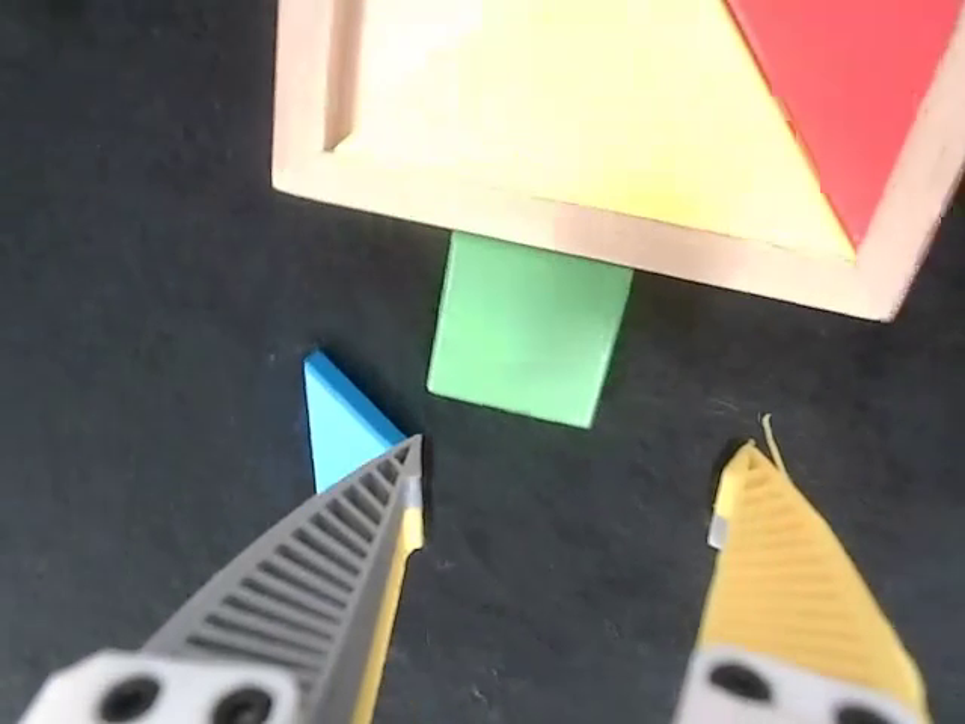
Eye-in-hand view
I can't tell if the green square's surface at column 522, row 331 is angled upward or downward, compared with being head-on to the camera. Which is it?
down
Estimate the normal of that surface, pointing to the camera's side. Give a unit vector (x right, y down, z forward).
[-0.15, 0.40, -0.91]
